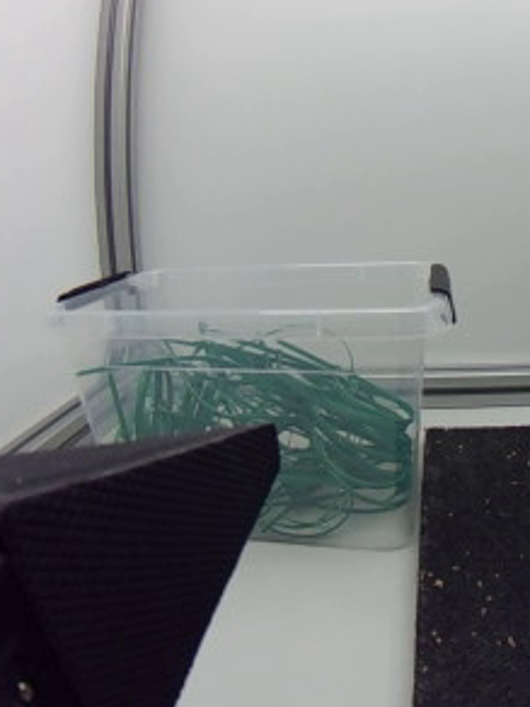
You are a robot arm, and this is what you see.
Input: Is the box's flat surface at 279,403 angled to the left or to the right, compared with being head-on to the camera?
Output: to the left
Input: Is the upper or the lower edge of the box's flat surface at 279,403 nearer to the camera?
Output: the upper edge
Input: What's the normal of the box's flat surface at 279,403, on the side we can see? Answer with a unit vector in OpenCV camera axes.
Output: (-0.32, 0.42, -0.85)
